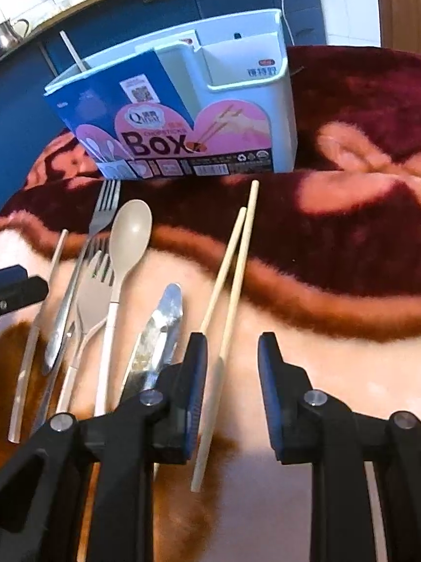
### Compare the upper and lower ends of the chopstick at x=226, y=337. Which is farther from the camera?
the upper end

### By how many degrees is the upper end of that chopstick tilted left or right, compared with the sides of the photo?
11° right

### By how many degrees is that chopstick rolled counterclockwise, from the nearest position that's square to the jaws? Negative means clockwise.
-14

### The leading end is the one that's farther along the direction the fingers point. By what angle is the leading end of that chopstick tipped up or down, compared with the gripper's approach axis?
46° up

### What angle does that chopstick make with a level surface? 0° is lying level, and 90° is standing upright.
1°

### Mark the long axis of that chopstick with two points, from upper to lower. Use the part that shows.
x=256, y=180 and x=195, y=492

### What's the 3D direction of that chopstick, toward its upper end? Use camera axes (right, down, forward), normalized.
x=0.21, y=-0.88, z=0.43

